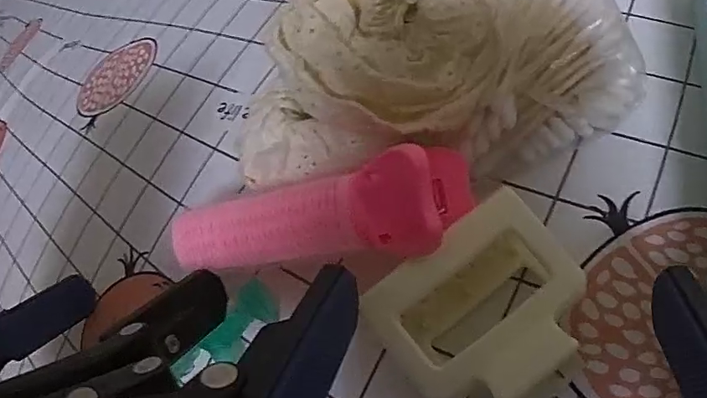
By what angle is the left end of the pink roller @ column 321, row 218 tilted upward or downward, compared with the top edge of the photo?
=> Downward by 11 degrees.
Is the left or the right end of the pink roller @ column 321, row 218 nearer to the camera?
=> The right end.
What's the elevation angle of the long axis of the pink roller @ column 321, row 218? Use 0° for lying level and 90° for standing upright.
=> 13 degrees.
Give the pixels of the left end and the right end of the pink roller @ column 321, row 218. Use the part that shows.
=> column 172, row 244 and column 472, row 189
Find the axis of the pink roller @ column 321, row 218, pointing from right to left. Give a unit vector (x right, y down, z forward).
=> (-0.80, 0.17, 0.58)
